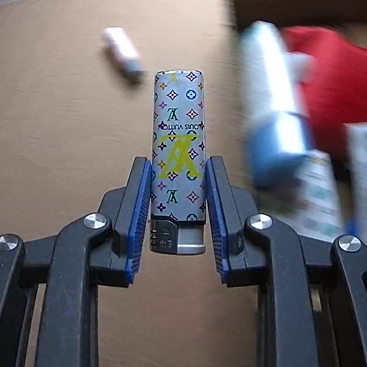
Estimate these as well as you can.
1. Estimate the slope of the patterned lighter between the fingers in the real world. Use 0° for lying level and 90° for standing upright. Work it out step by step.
Ends: lower (176, 255); upper (178, 69)
Axis, upper to lower (right, down, forward): (-0.01, 1.00, -0.06)
Up: (-0.17, -0.25, -0.95)
Result: 11 degrees.
